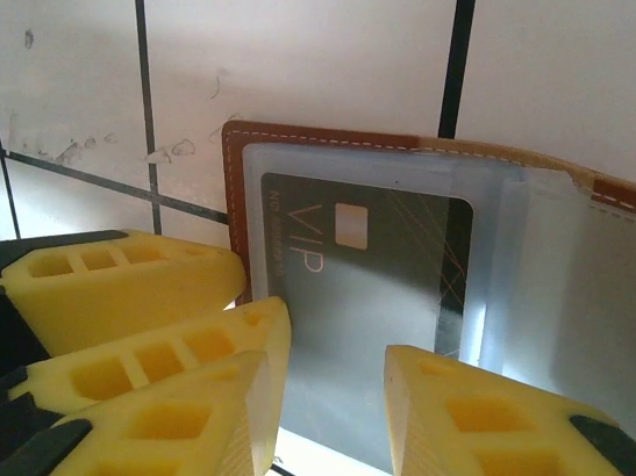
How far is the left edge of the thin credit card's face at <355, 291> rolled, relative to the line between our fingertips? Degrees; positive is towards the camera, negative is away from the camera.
-30

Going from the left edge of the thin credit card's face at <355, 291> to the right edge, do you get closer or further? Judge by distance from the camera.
closer

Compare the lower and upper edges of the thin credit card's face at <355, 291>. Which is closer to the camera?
upper

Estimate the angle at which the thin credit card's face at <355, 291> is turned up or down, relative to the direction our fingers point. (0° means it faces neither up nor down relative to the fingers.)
up by 8 degrees

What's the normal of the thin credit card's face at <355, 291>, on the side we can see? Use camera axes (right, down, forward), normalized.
x=-0.50, y=0.35, z=-0.79

